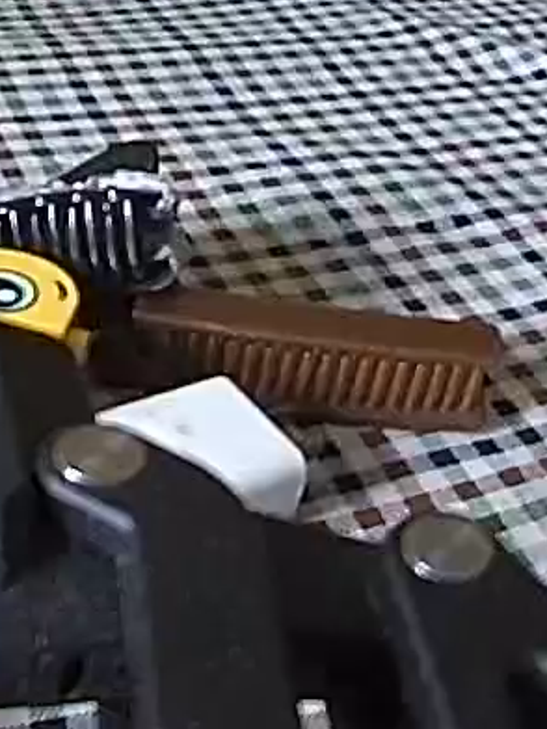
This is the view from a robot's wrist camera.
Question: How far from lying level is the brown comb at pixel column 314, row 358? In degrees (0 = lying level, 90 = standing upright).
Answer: 3 deg

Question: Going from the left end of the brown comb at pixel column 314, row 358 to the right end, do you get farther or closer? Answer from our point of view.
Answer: farther

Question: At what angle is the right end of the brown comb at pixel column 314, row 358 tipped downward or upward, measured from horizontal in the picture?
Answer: downward by 12 deg

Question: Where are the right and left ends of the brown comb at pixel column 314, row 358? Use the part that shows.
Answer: column 494, row 392 and column 133, row 317

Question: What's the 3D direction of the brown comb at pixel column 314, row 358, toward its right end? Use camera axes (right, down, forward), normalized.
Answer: [0.97, 0.23, 0.12]

